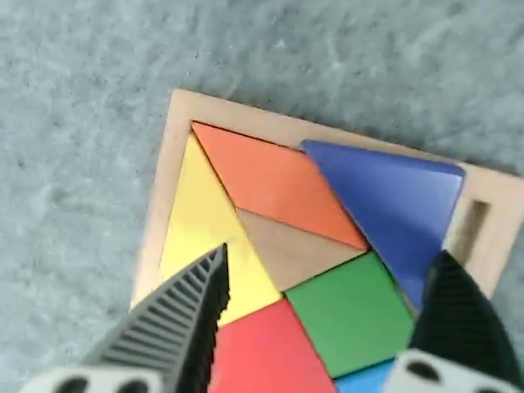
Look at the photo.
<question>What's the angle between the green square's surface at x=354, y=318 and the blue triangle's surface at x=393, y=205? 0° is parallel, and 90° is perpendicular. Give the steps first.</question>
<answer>Normal (right, down, forward): x=-0.24, y=0.16, z=-0.96
Other normal: x=-0.26, y=0.19, z=-0.95
Result: 2°.</answer>
